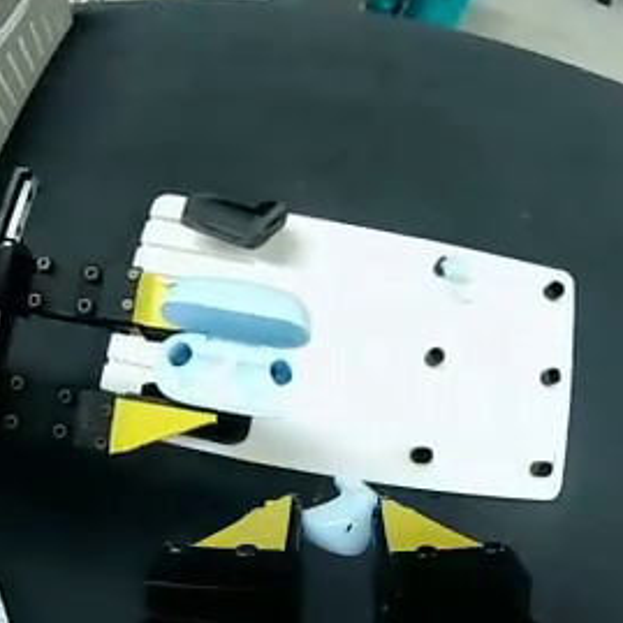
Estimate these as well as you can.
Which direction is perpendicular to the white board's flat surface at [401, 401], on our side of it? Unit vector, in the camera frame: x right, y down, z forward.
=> x=0.02, y=-0.29, z=-0.96
